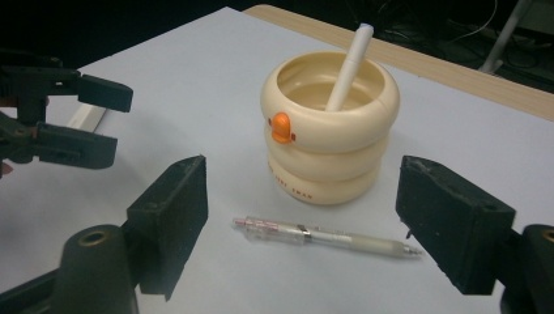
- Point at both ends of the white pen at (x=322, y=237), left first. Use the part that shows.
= (x=233, y=223) and (x=422, y=251)
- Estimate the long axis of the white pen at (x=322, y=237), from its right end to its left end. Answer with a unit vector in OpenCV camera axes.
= x=-0.97, y=-0.09, z=0.22
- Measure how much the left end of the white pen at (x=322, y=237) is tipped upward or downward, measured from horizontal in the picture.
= up by 8°
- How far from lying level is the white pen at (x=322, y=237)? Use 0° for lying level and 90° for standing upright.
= 3°
